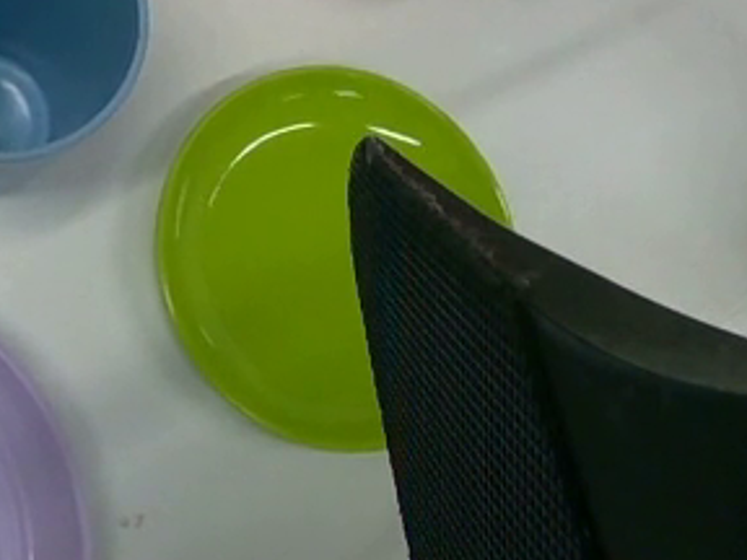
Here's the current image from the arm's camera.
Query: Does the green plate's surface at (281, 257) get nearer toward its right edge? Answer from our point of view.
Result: no
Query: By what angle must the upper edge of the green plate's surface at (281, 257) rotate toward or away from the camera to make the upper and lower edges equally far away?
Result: turn it 8° toward the camera
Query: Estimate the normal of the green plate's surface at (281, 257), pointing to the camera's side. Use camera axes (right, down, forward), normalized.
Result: (0.41, -0.12, -0.90)
